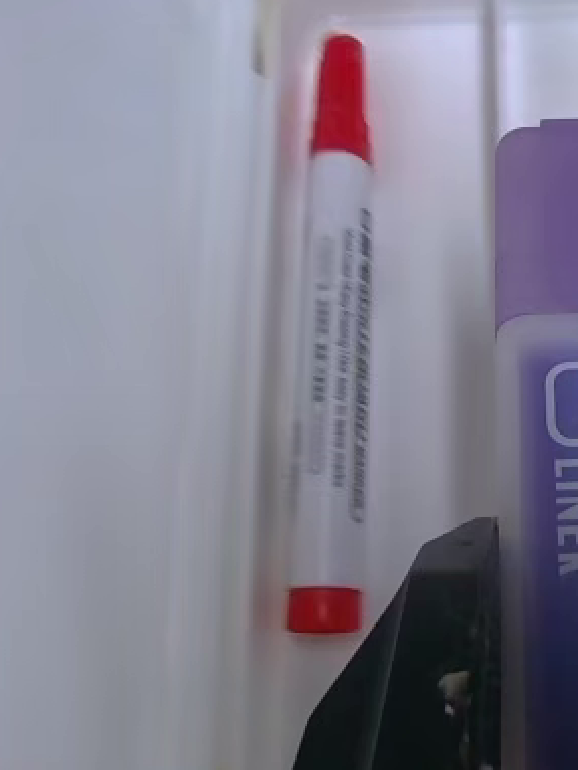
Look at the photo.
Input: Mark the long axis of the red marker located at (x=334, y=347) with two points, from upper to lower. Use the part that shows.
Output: (x=343, y=36) and (x=328, y=632)
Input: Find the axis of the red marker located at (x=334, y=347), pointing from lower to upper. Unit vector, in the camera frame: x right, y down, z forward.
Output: (0.05, -0.95, 0.32)
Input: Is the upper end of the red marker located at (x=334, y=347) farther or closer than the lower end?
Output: farther
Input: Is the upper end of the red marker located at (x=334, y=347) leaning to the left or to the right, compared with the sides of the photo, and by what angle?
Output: 1 deg to the right
